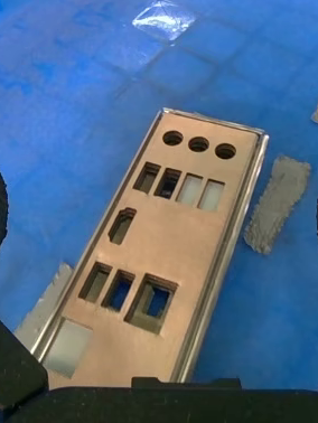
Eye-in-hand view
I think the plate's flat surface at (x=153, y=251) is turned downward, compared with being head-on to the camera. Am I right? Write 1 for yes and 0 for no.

0

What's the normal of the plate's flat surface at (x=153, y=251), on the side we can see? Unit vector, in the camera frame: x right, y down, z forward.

[-0.09, -0.53, -0.85]

